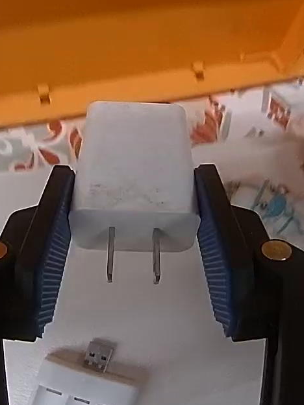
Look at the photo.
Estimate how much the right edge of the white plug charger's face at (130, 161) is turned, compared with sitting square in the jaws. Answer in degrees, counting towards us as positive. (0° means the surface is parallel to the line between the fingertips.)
-1
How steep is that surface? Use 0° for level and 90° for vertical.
9 degrees.
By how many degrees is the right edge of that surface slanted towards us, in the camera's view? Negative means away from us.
-2
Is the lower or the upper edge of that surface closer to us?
Lower.
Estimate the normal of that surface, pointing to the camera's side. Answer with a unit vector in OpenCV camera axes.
(0.07, -0.44, -0.90)
